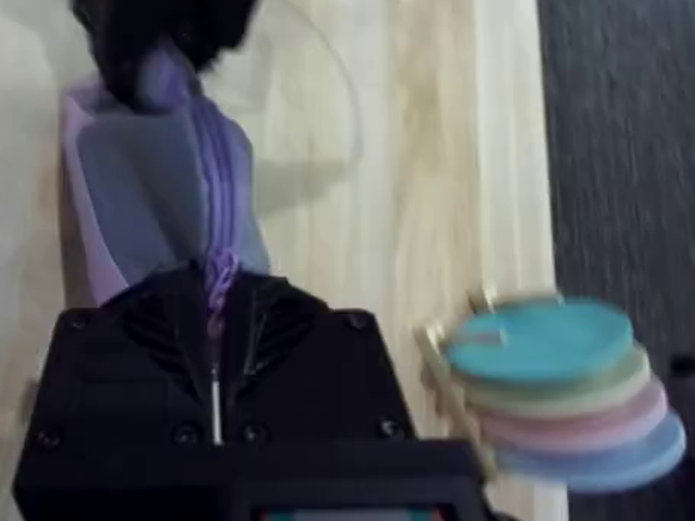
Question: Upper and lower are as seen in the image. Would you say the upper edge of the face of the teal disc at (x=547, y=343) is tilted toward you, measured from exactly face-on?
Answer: no

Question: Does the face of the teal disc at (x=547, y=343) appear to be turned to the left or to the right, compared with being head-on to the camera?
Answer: left

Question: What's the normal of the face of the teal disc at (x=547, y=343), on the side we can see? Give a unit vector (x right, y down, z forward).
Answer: [-0.27, -0.92, -0.27]

